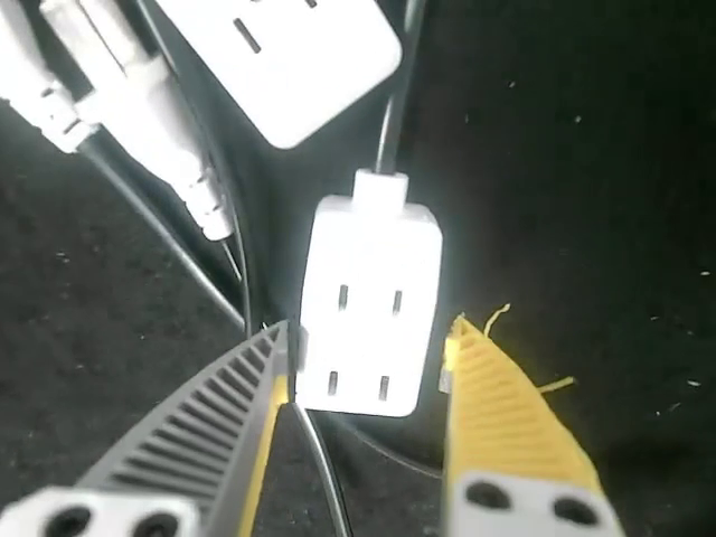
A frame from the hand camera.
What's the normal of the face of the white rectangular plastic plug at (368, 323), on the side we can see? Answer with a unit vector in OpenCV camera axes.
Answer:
(0.02, 0.38, -0.93)
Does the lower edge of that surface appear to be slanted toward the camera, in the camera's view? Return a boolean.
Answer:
false
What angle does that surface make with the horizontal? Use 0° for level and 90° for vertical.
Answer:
2 deg
